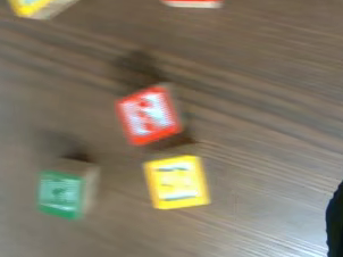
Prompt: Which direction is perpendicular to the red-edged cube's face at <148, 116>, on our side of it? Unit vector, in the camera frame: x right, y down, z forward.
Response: (-0.13, 0.22, -0.97)

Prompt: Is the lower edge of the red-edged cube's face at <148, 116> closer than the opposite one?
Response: nope

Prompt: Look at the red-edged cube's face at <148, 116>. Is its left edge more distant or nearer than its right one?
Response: more distant

